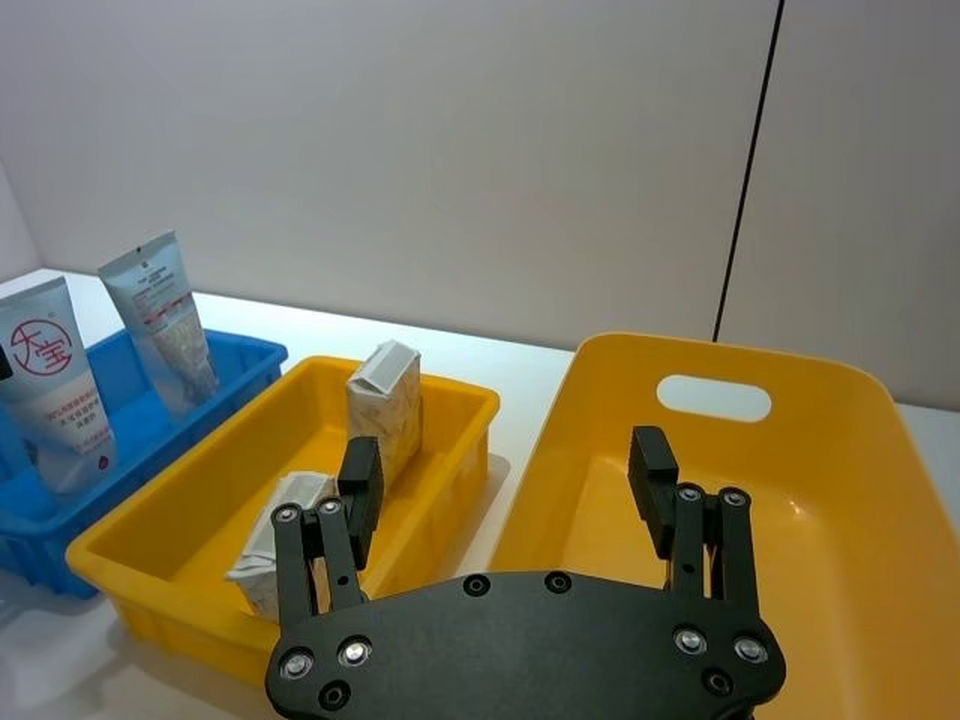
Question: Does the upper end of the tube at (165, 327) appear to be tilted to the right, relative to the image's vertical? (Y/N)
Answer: N

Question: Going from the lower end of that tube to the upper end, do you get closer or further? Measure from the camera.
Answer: Closer.

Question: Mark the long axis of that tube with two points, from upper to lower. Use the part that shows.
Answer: (131, 238) and (197, 411)

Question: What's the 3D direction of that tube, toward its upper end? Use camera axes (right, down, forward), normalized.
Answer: [0.07, -0.73, -0.68]

